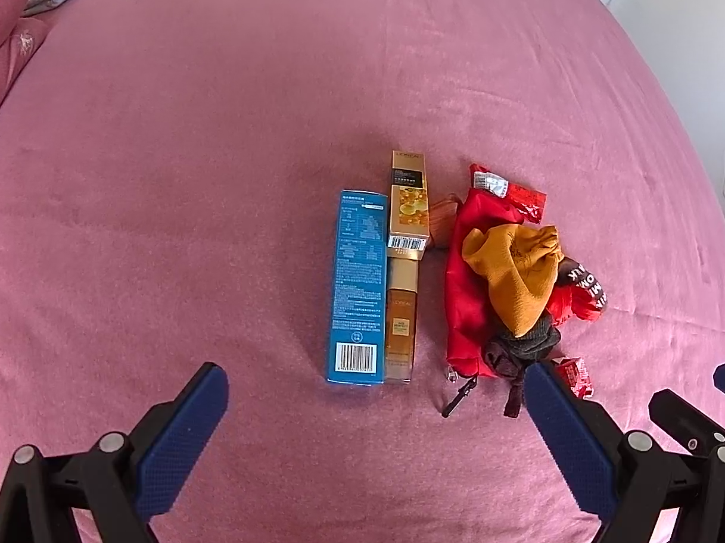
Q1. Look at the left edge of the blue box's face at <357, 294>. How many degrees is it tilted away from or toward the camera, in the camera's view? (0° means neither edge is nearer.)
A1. 7° toward

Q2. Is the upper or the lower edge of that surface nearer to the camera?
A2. lower

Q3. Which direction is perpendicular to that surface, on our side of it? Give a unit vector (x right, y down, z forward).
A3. [0.13, -0.34, -0.93]

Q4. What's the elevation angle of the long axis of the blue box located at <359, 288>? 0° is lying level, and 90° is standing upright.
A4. 0°

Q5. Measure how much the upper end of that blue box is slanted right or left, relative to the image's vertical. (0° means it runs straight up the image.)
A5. 3° right

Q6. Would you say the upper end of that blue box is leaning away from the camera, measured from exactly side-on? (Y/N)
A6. Y

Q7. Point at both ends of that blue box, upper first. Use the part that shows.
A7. <364, 191> and <354, 384>

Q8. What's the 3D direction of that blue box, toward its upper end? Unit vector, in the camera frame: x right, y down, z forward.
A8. [0.04, -0.94, 0.35]

